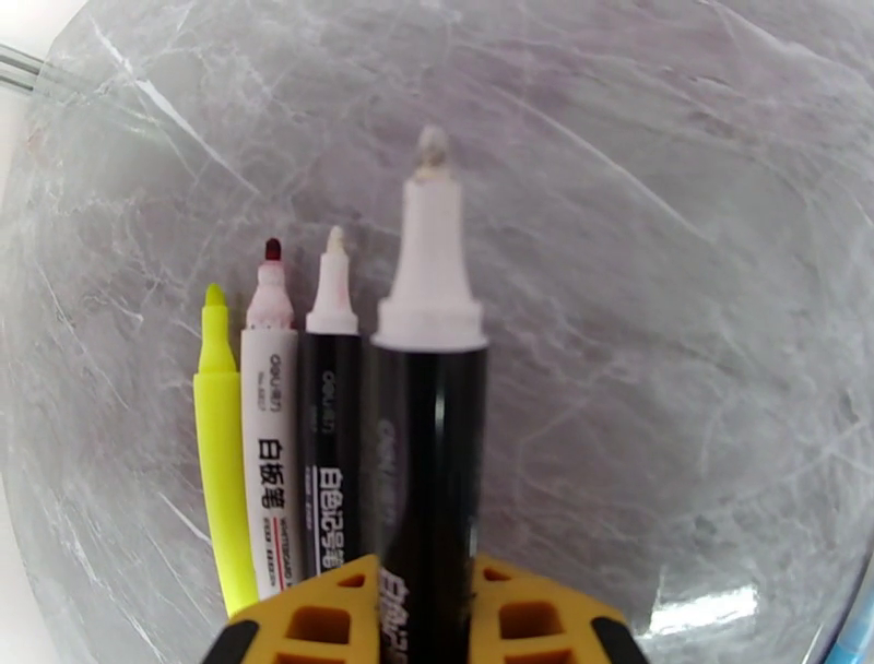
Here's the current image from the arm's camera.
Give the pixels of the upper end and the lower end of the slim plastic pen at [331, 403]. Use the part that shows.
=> [335, 227] and [336, 577]
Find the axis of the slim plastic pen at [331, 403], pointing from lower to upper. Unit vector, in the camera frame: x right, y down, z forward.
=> x=0.00, y=-0.99, z=0.12
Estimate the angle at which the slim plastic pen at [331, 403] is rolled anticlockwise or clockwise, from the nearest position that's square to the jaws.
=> 0 degrees.
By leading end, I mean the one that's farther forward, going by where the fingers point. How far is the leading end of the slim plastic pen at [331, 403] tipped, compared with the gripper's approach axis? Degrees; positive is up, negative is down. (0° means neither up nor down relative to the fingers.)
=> 57
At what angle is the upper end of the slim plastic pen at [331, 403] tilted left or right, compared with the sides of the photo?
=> 0 degrees.
